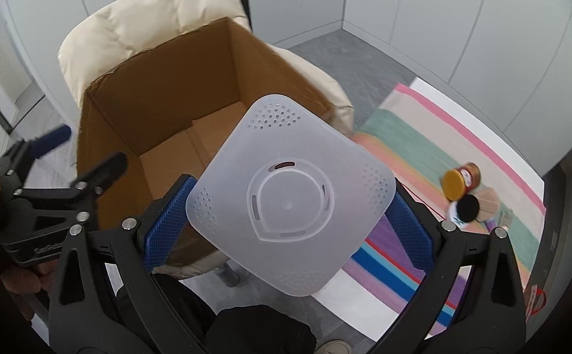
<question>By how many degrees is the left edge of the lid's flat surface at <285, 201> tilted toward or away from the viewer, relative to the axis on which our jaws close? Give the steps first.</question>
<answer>Normal (right, down, forward): x=-0.04, y=0.17, z=-0.98
Line between the fingertips: x=1.00, y=0.00, z=0.00
Result: 2° away</answer>
